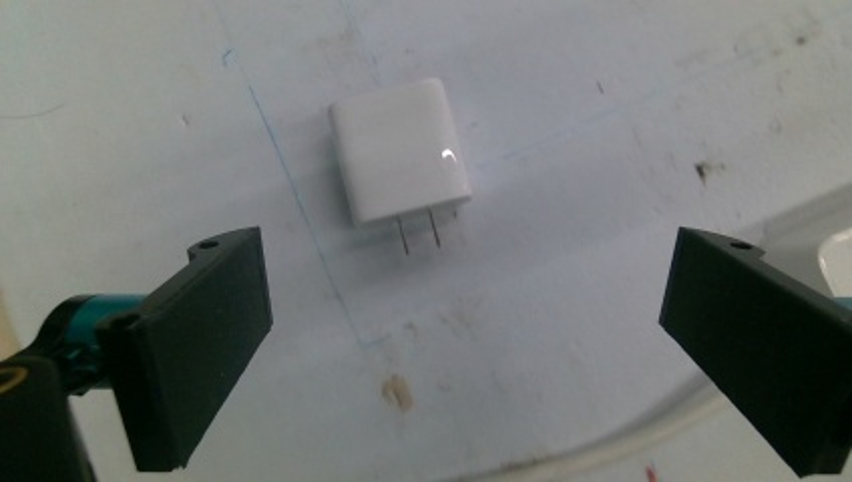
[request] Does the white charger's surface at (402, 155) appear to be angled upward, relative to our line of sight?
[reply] Yes.
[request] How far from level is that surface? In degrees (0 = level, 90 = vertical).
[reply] 1 degree.
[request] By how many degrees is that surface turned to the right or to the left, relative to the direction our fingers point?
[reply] Right by 1 degree.
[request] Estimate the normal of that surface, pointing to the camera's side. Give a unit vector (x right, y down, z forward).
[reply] (0.01, -0.08, -1.00)
